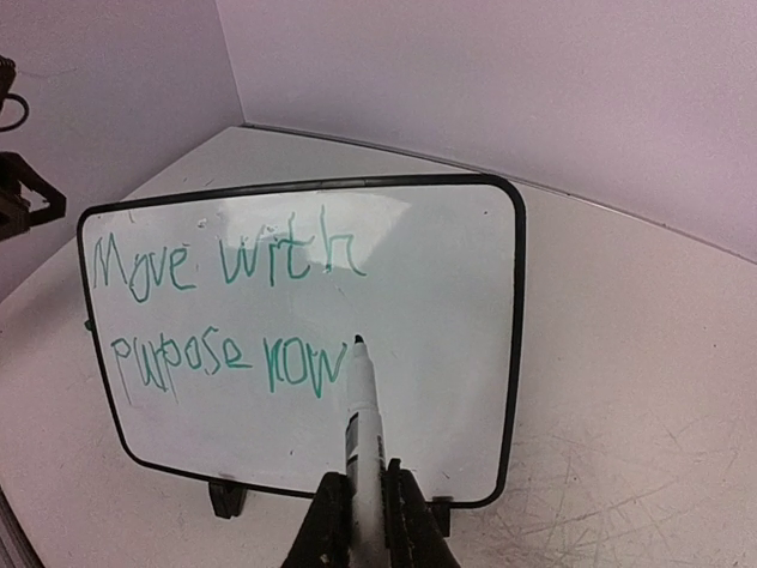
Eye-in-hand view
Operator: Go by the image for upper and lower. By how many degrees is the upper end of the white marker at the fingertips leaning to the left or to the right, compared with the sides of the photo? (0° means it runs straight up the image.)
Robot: Left by 2°
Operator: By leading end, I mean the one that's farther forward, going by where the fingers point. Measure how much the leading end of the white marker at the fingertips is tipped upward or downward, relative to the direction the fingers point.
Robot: Up by 1°
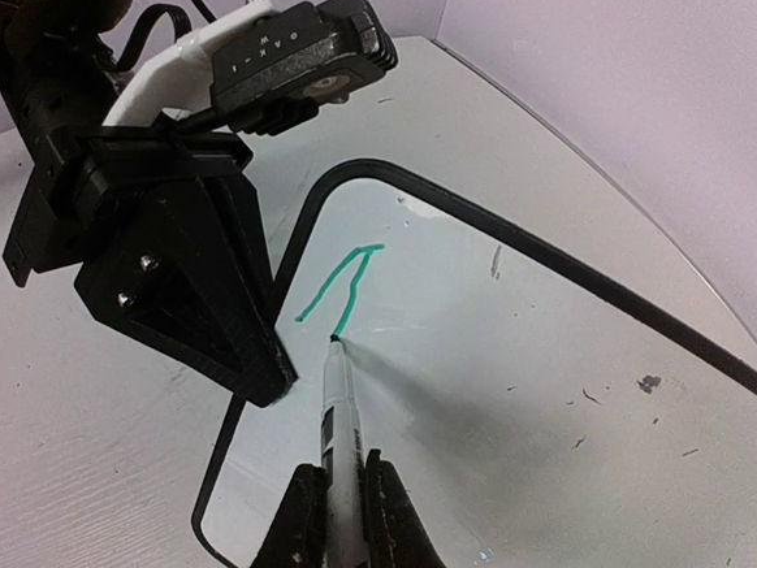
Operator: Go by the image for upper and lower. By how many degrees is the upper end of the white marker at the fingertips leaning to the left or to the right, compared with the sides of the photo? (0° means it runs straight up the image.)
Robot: Left by 4°
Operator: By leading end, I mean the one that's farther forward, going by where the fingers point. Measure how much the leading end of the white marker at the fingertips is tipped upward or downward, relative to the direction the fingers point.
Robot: Down by 6°
